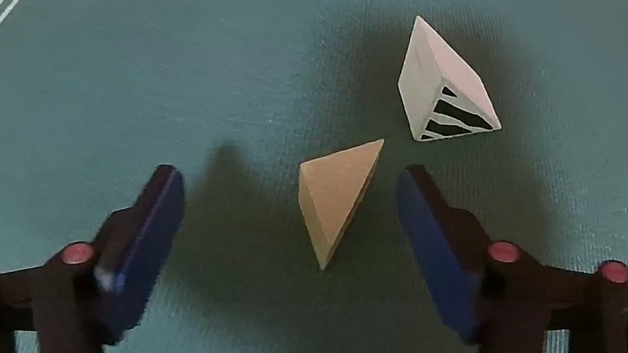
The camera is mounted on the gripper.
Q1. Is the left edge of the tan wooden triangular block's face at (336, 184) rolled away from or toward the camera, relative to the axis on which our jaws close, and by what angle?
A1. 1° toward

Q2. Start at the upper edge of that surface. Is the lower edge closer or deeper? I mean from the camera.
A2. Closer

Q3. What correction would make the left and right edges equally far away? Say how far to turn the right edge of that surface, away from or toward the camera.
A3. Turn it 7° toward the camera

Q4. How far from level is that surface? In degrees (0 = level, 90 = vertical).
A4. 8°

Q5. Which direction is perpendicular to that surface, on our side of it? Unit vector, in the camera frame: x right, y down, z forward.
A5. x=0.07, y=-0.32, z=-0.95

